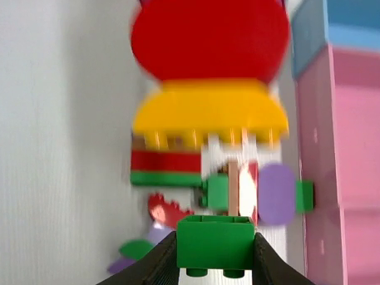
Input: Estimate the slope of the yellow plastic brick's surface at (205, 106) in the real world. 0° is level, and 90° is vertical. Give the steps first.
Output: Normal (right, down, forward): [-0.22, -0.11, -0.97]
Up: [0.09, -0.28, -0.96]
Result: 21°
